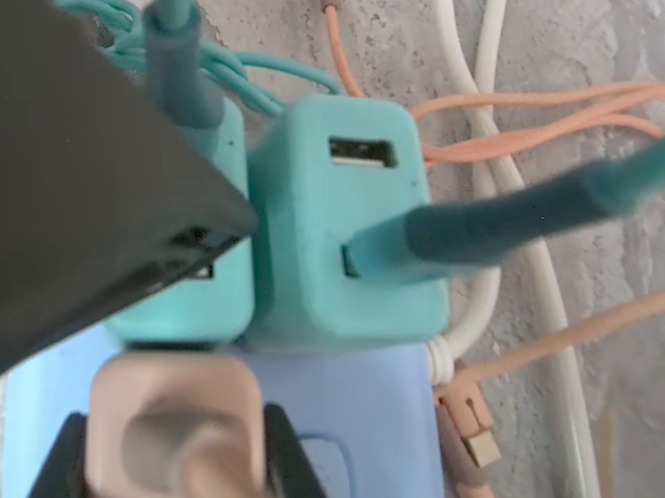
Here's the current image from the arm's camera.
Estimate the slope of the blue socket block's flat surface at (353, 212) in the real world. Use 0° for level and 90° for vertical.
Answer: 7°.
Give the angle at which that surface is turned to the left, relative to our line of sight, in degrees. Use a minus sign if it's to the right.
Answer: -28
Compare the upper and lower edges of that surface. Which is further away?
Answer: Upper.
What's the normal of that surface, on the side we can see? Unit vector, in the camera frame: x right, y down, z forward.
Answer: x=0.43, y=-0.20, z=-0.88
